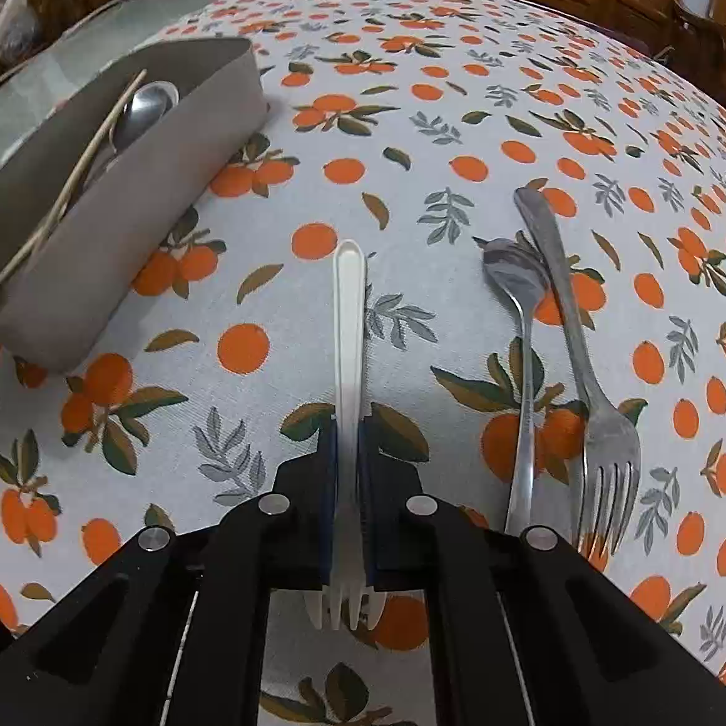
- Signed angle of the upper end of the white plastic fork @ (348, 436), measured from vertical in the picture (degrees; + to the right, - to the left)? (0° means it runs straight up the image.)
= 0
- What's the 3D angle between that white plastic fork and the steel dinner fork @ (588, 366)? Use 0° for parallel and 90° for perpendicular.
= 3°
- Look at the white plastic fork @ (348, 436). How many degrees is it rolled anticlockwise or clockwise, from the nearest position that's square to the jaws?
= 0°
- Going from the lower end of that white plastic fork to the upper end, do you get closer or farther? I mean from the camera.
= farther
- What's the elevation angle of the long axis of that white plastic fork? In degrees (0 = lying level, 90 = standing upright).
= 2°
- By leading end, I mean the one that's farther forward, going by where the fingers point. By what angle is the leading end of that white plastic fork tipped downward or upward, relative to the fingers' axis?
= upward by 48°
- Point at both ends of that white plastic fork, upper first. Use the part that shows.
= (348, 240) and (346, 630)
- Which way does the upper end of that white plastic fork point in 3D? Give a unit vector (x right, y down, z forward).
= (-0.01, -0.92, 0.39)
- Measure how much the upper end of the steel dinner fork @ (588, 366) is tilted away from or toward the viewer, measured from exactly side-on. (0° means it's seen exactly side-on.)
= away from the viewer by 26°
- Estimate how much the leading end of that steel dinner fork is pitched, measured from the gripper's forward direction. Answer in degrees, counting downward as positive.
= -45
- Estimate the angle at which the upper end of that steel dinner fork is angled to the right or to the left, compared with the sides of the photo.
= to the left by 14°
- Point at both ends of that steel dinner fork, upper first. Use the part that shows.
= (523, 186) and (616, 553)
